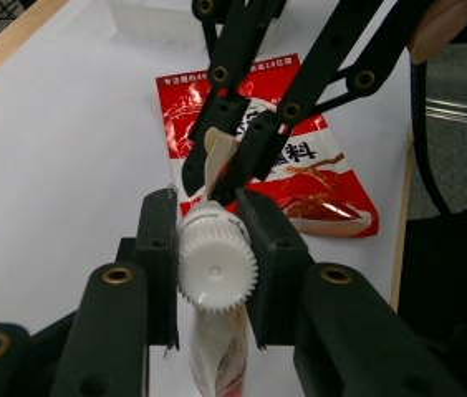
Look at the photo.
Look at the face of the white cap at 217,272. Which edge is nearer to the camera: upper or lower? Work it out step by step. Normal (right, down, forward): [0.10, 0.19, -0.98]
Result: upper
